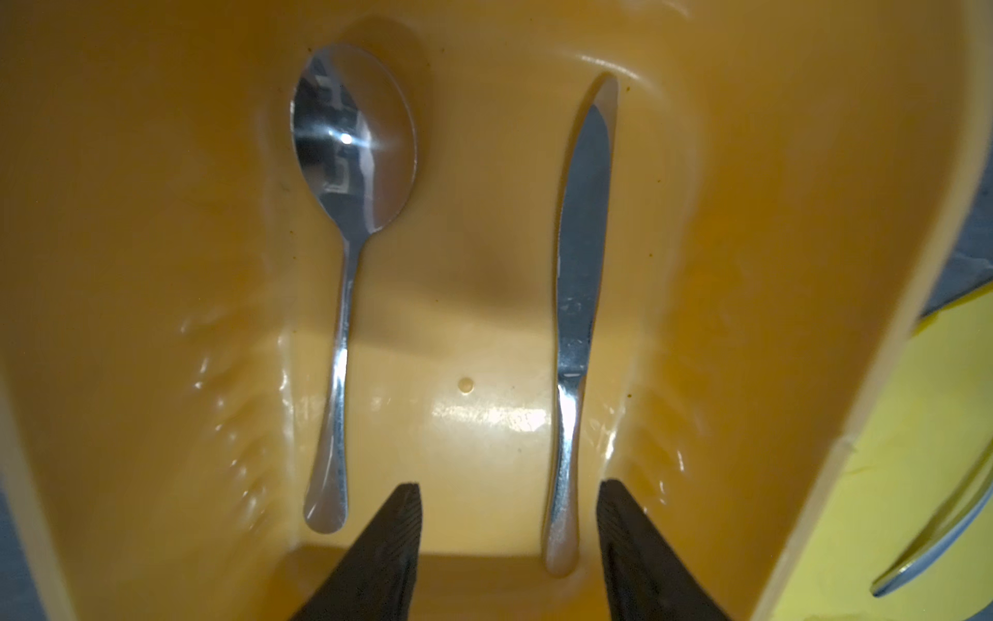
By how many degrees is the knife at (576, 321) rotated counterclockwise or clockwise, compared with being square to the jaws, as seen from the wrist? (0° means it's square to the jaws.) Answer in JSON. {"direction": "clockwise", "degrees": 1}
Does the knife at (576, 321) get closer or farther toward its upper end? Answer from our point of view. closer
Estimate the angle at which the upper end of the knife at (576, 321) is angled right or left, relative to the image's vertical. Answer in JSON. {"direction": "right", "degrees": 5}
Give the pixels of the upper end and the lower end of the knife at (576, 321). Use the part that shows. (598, 76) and (554, 574)
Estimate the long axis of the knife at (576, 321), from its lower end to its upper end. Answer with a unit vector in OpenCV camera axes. [0.02, -0.94, -0.33]
